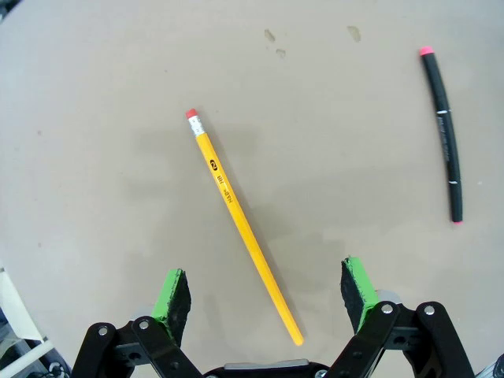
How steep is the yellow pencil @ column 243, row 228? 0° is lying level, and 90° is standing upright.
1 degree
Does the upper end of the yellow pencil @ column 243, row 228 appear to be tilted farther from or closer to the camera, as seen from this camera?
closer to the camera
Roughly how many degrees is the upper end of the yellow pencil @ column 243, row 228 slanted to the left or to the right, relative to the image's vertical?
25 degrees to the left
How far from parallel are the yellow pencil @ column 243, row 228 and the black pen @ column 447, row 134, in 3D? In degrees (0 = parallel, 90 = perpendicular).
9 degrees
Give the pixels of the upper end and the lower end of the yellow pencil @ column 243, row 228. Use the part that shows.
column 190, row 110 and column 300, row 344
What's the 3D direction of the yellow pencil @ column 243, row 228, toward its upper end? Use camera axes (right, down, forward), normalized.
x=-0.40, y=-0.90, z=-0.15
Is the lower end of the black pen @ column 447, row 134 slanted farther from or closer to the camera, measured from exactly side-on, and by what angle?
7 degrees farther from the camera
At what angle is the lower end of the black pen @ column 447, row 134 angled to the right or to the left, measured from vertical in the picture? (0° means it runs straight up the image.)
10 degrees to the right
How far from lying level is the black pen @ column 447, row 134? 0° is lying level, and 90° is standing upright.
0 degrees
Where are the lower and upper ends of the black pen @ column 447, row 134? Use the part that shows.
column 457, row 224 and column 425, row 46
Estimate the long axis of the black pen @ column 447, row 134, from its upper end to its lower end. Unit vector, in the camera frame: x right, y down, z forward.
x=0.26, y=0.95, z=0.15
